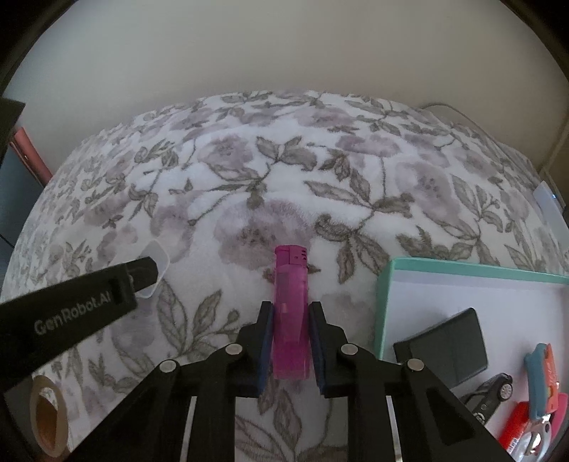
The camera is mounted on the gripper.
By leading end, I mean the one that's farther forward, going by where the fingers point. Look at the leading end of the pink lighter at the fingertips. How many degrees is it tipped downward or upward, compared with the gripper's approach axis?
46° upward
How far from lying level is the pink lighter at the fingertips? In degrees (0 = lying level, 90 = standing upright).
2°
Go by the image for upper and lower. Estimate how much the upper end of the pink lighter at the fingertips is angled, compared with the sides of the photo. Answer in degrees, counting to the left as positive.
-1
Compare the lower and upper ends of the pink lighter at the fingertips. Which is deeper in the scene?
the upper end
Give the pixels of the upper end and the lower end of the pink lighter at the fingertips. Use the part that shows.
(292,245) and (289,379)
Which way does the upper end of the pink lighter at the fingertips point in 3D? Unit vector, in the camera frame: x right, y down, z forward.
x=0.03, y=-0.82, z=0.57
